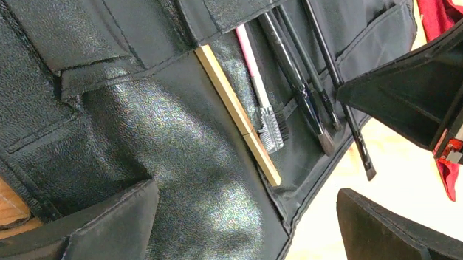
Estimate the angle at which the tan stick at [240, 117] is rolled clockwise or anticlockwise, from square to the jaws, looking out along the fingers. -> anticlockwise by 30 degrees
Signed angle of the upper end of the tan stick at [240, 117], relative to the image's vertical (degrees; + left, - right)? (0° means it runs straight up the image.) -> 29
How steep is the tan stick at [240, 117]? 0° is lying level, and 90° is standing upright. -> 1 degree
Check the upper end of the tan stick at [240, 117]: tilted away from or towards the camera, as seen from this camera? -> towards
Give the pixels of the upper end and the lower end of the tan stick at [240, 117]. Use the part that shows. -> [200, 46] and [278, 185]
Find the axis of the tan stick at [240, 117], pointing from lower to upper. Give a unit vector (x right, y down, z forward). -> (-0.47, -0.82, -0.33)
